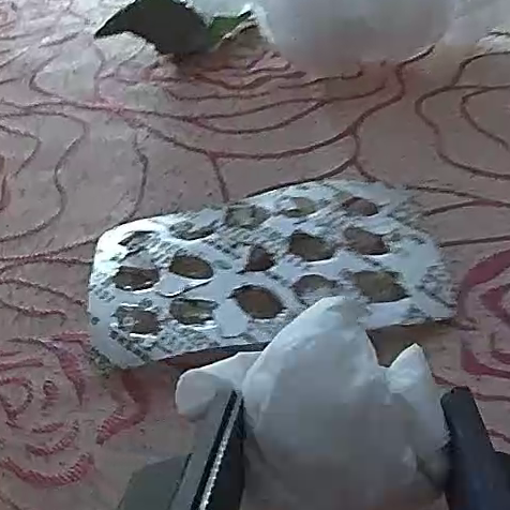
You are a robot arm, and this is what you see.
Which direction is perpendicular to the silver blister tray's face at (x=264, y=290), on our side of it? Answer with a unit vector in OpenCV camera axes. (-0.12, -0.69, -0.72)
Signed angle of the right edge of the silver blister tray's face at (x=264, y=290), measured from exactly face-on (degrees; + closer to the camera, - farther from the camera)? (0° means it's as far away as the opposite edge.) 9
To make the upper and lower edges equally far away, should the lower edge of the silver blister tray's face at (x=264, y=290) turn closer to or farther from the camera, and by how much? Turn it farther from the camera by 41 degrees
